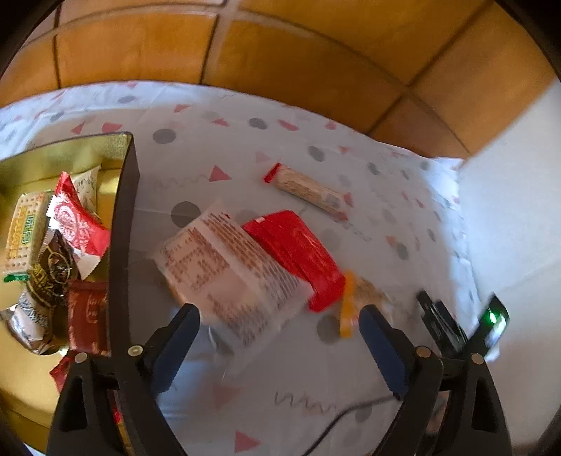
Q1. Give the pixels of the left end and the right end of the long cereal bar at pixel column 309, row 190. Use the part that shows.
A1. column 268, row 169 and column 350, row 213

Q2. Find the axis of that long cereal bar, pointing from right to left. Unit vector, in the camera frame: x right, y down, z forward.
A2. x=-0.88, y=-0.42, z=-0.20

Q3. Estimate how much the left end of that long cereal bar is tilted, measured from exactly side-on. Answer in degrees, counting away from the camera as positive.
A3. -14

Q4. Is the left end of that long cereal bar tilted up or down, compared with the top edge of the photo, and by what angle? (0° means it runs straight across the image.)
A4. 29° up

